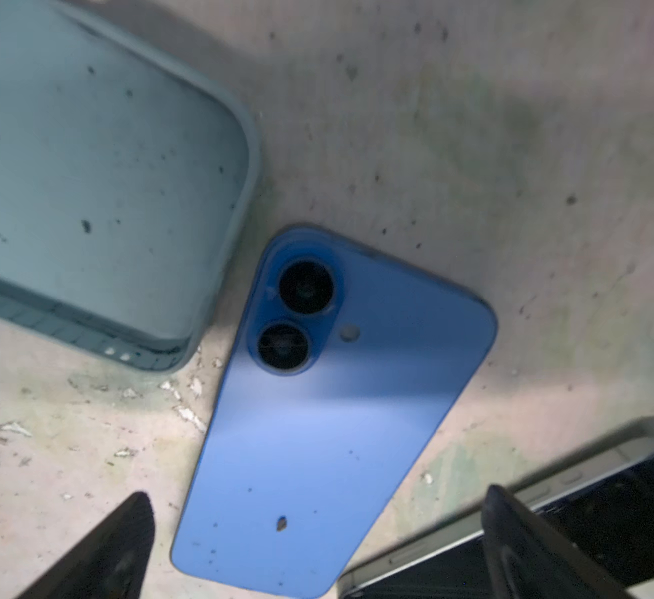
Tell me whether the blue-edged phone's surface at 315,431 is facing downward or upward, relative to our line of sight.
Down.
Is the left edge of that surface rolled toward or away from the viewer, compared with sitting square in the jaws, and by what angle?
0°.
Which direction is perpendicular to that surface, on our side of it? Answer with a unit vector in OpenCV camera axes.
(0.05, 0.40, -0.92)
